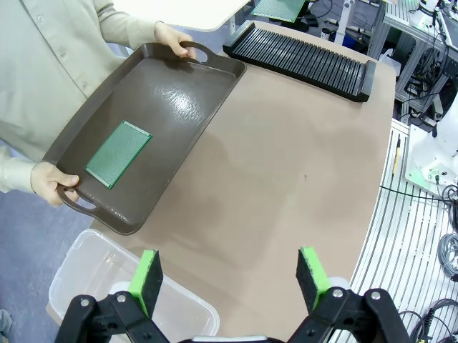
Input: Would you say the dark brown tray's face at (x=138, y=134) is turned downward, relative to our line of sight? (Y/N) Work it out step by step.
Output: Normal (right, down, forward): [-0.06, -0.42, -0.90]
Result: N
